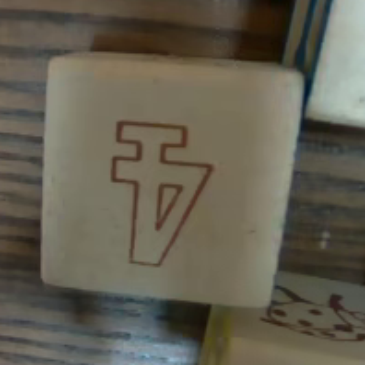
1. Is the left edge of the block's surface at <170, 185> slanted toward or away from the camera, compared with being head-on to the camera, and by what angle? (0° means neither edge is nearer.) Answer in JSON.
{"direction": "away", "degrees": 3}
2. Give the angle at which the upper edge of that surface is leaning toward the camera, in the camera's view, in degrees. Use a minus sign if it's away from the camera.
12
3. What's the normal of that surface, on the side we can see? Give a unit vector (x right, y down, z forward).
x=-0.03, y=0.21, z=-0.98
